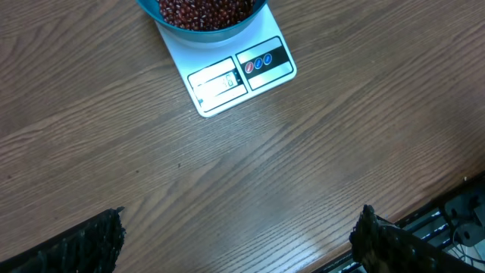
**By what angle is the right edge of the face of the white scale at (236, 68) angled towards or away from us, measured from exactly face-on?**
4° away

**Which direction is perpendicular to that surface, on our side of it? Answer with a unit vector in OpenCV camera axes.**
[0.09, 0.02, -1.00]

